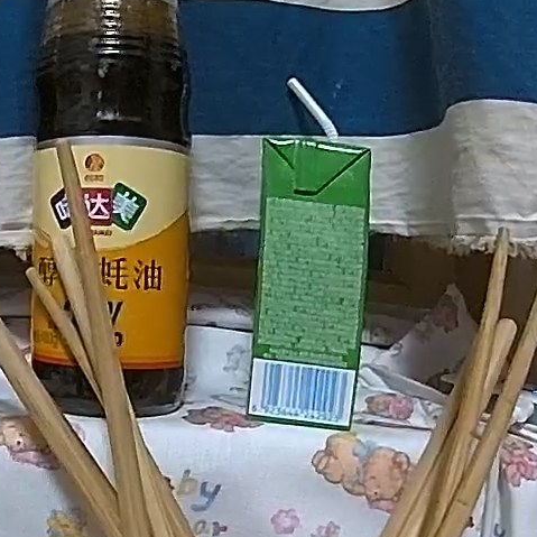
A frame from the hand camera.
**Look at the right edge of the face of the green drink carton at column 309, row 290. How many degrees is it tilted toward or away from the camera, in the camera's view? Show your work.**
Normal (right, down, forward): [0.05, -0.02, -1.00]
Result: Away from the camera by 6 deg.

